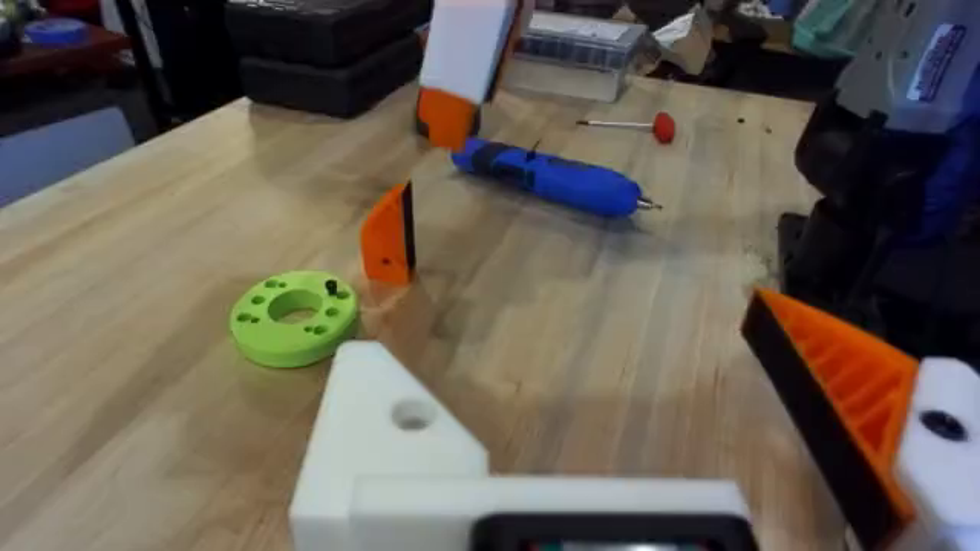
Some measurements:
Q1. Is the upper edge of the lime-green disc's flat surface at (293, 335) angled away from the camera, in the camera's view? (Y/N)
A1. Y

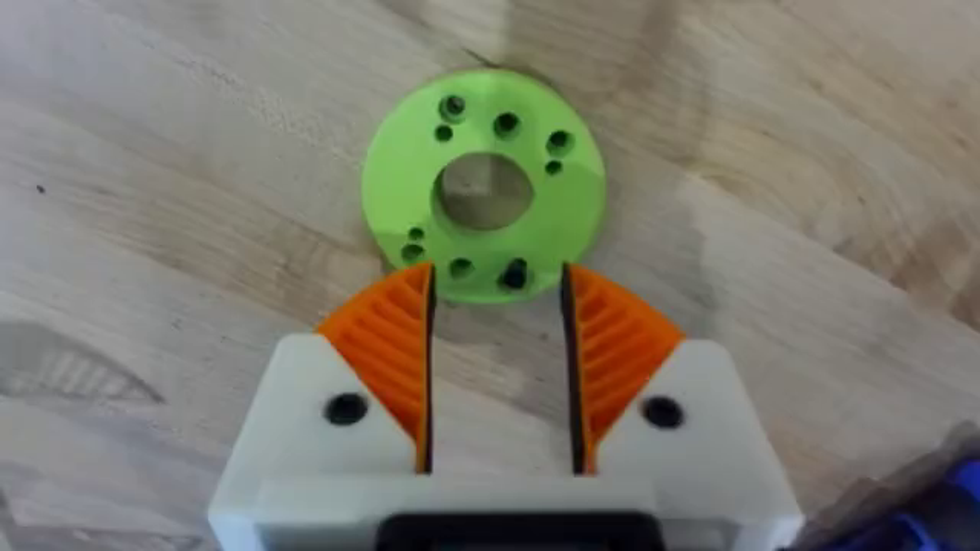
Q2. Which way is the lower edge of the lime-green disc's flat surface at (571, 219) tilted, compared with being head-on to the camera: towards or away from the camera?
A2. away from the camera

